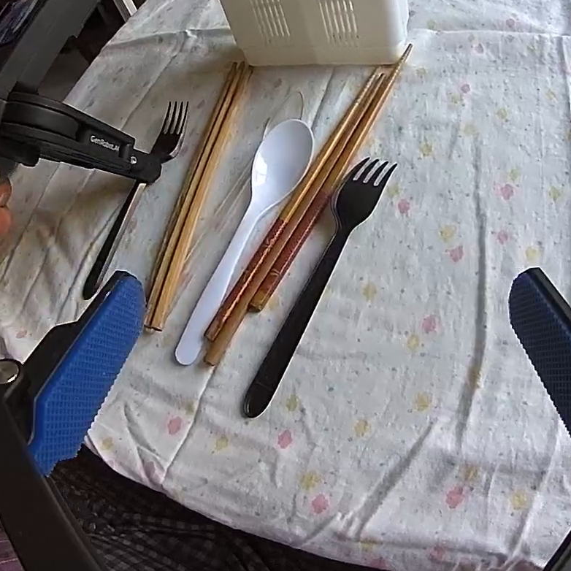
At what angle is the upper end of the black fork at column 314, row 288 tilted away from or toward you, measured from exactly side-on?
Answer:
Away by 12°.
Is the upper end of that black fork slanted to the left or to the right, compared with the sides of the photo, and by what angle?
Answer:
Right by 26°.
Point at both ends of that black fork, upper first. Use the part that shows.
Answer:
column 376, row 155 and column 248, row 417
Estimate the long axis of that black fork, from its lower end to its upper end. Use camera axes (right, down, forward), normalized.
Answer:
(0.45, -0.88, 0.17)
